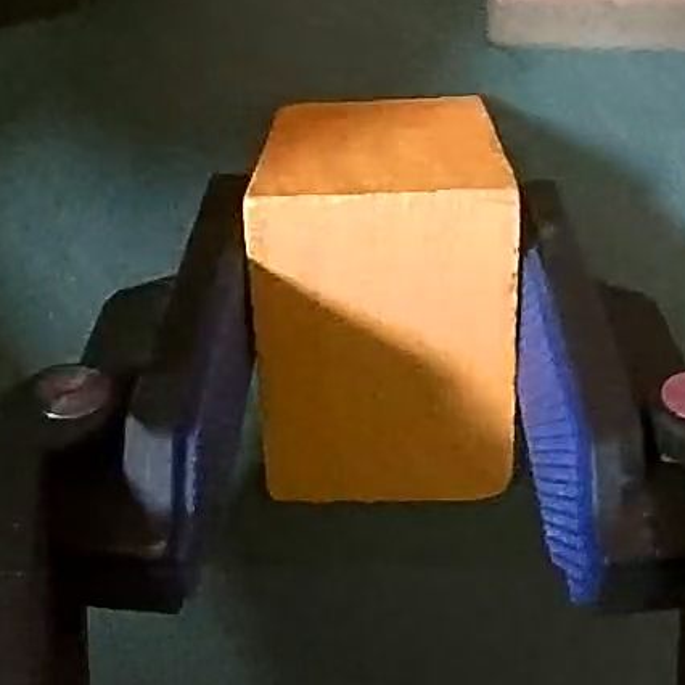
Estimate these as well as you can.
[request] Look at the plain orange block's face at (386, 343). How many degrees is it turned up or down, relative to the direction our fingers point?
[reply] 7 degrees up.
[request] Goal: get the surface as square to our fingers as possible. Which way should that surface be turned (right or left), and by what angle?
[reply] Turn it 1 degree right.
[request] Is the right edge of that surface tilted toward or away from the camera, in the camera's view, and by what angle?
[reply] 1 degree toward the camera.
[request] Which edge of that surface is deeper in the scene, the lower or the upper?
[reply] The lower edge.
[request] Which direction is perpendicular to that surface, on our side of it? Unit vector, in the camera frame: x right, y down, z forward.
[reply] [-0.05, 0.52, -0.86]
